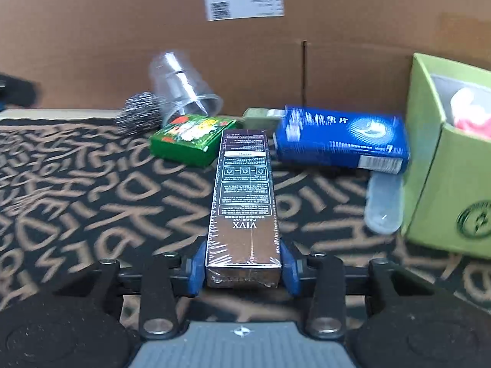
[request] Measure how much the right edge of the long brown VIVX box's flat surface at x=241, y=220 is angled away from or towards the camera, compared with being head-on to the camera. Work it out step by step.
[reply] Normal (right, down, forward): [-0.05, -0.76, -0.65]
Result: towards by 5°
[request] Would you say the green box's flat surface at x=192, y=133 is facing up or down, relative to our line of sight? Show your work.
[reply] Normal (right, down, forward): [-0.02, -0.73, -0.68]
Result: up
